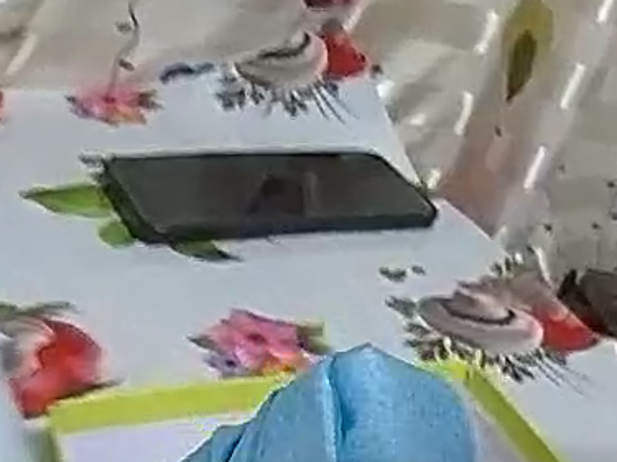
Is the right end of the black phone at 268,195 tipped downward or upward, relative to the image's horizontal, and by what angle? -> 1 deg upward.
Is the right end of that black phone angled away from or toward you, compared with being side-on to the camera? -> Away from me.
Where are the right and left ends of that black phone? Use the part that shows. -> 437,194 and 99,201
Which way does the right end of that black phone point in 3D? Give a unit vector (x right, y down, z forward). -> (0.90, -0.03, 0.43)
